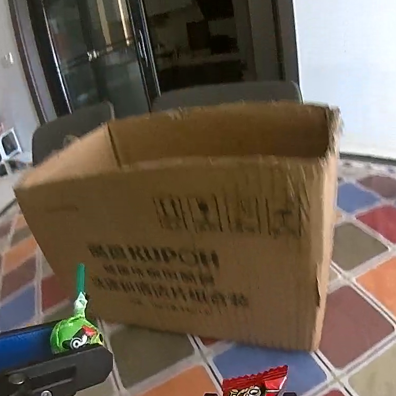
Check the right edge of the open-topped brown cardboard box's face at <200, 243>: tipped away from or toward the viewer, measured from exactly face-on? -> toward the viewer
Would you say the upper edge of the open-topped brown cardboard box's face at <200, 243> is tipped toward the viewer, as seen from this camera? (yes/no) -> yes
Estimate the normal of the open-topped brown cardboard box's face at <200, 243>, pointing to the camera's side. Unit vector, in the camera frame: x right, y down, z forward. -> [-0.37, 0.50, -0.79]
